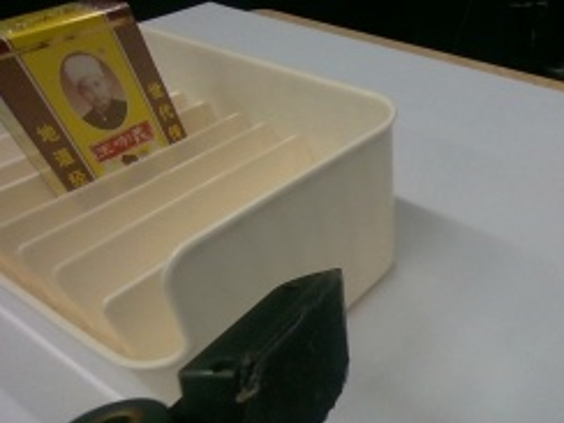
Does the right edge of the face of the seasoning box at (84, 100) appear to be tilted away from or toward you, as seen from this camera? away
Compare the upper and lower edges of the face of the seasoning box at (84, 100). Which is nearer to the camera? upper
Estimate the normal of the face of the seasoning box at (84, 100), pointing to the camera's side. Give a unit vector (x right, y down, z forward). x=0.65, y=0.31, z=-0.69
